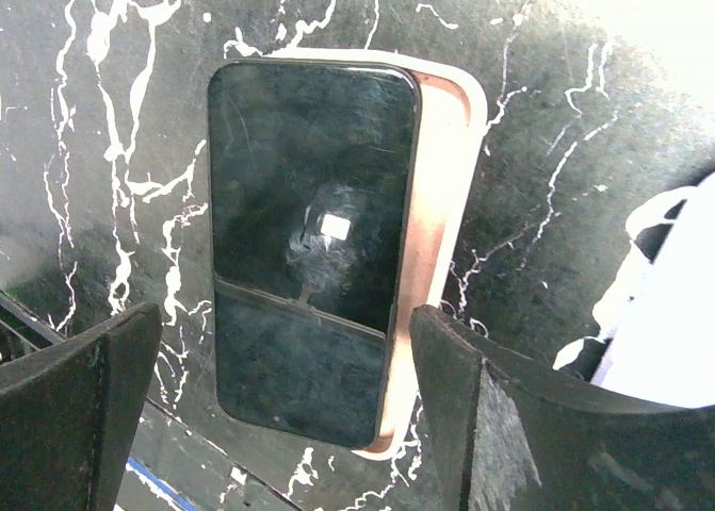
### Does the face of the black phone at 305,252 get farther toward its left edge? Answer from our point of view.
Yes

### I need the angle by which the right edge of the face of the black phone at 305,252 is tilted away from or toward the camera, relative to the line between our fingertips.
Toward by 20°

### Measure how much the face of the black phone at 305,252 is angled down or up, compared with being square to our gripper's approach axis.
Up by 28°

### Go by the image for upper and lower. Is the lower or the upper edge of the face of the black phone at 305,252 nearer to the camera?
Upper

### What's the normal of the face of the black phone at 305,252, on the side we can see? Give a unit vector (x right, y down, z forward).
(-0.24, 0.34, -0.91)

